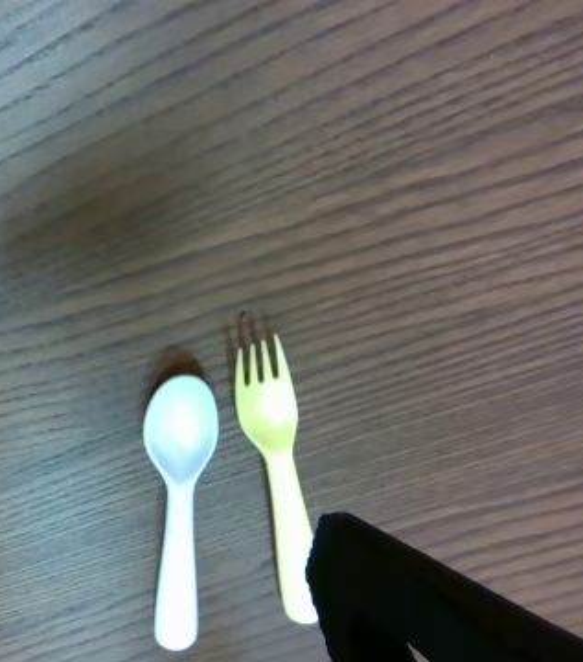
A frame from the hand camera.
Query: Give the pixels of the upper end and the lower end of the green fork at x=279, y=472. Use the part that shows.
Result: x=255, y=336 and x=306, y=624
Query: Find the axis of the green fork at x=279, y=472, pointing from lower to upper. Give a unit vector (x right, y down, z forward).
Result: x=-0.13, y=-0.92, z=-0.38
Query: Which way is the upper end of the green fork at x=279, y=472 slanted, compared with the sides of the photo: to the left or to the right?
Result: left
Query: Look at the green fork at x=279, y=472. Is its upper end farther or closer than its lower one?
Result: closer
